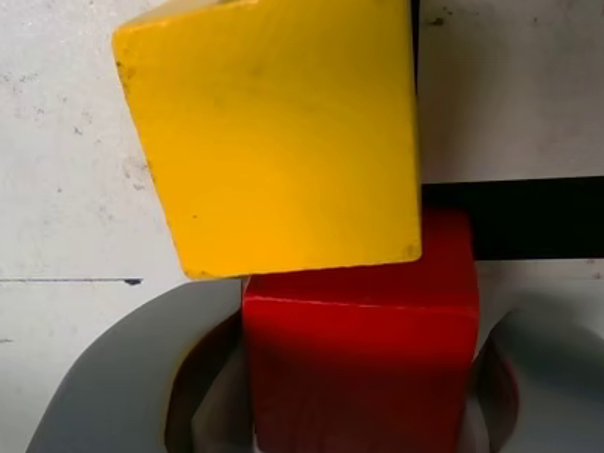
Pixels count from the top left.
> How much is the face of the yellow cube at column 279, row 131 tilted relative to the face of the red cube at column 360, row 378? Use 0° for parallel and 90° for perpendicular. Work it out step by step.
Normal (right, down, forward): (-0.08, 0.40, -0.91)
Other normal: (-0.12, 0.32, -0.94)
Result: 5°.
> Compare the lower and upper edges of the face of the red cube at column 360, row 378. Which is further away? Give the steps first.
Normal (right, down, forward): (-0.12, 0.32, -0.94)
Result: The lower edge.
